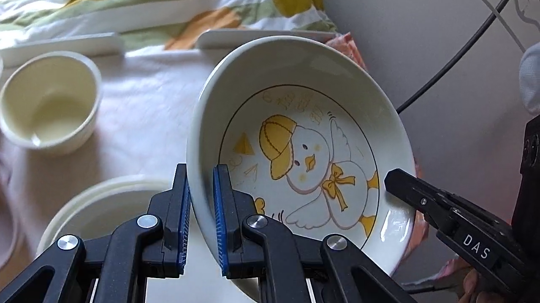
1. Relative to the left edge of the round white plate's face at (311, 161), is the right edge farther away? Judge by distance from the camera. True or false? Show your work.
Normal (right, down, forward): x=0.46, y=-0.21, z=-0.86
Result: true
